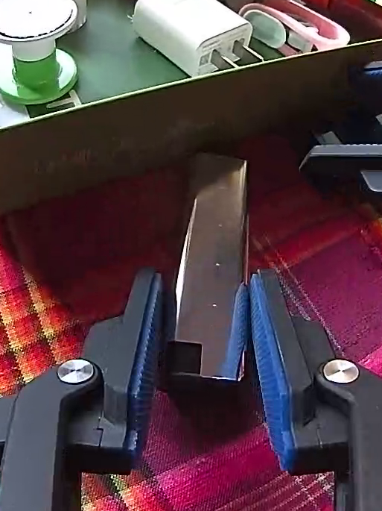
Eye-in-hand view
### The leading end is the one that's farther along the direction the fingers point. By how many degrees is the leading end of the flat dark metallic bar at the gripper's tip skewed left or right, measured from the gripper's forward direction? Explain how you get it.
Ends: upper [222, 154]; lower [203, 389]
Axis, lower to upper (right, down, forward): (0.10, -0.88, 0.46)
Fingers: (0.01, -0.45, 0.89)
Result: right by 6 deg

